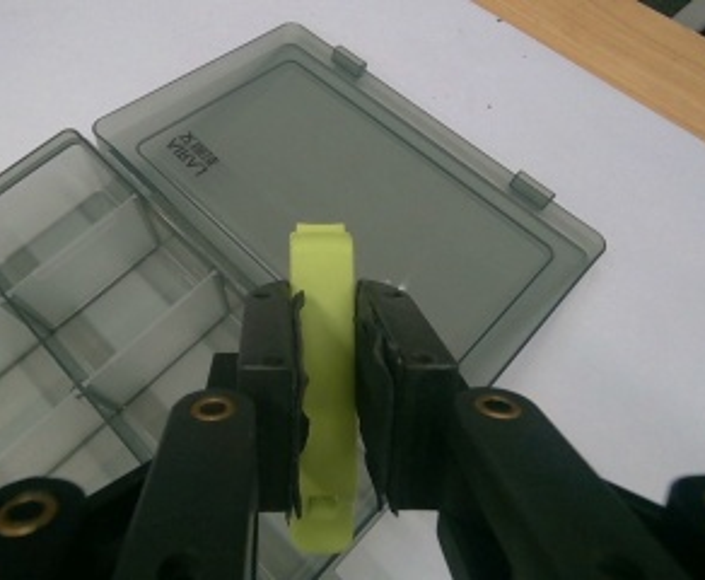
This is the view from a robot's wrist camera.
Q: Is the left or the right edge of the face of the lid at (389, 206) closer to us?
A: left
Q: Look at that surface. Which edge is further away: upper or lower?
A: upper
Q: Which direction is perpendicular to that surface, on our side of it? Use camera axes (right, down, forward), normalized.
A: [0.13, -0.40, -0.91]
